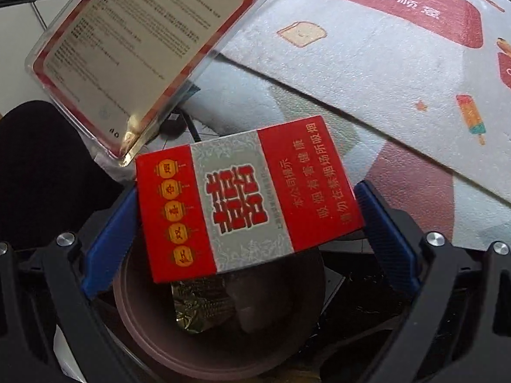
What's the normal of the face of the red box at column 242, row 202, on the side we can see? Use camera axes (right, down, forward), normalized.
[0.05, -0.21, -0.98]
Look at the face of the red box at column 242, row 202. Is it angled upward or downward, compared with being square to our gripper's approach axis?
up
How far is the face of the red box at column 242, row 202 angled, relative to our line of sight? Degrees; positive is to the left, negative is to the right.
0
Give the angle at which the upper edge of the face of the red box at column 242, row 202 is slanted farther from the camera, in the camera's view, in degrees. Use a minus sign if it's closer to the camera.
10
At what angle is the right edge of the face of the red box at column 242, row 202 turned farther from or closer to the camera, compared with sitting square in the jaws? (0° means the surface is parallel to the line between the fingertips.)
2 degrees farther
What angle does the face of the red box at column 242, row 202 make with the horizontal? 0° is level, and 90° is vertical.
14 degrees
